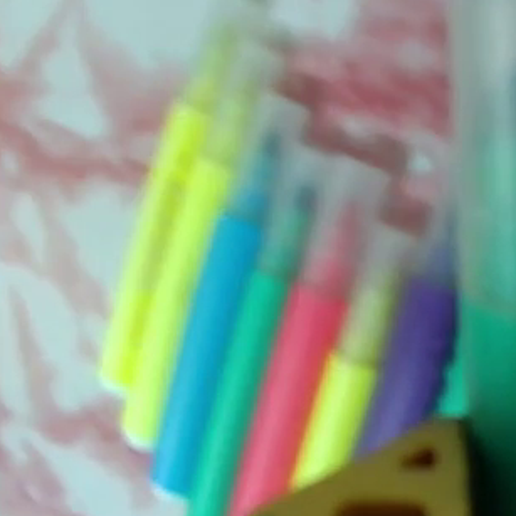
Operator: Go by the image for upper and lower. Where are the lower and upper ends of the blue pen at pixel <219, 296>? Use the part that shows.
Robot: <168, 492> and <287, 98>
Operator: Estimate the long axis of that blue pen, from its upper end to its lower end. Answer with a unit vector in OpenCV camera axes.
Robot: [-0.33, 0.93, 0.18]
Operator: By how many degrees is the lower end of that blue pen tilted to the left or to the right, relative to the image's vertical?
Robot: to the left by 17 degrees
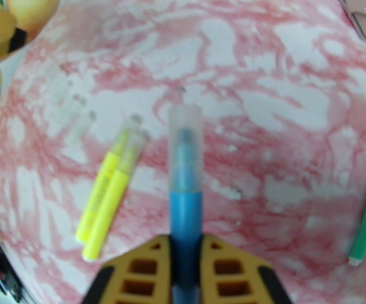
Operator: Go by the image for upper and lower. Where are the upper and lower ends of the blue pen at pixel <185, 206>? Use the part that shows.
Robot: <184, 105> and <187, 303>
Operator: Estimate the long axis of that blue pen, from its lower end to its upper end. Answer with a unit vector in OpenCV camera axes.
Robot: [-0.01, -1.00, 0.09]
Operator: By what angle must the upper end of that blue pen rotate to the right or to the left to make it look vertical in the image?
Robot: turn it to the right by 1 degree
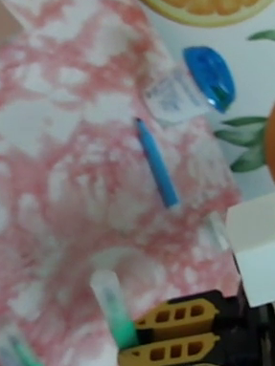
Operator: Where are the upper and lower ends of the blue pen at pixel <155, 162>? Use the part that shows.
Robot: <138, 117> and <172, 206>
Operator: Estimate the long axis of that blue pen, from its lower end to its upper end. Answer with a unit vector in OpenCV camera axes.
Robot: [-0.34, -0.93, 0.10]
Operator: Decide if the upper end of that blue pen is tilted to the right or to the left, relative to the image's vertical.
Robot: to the left
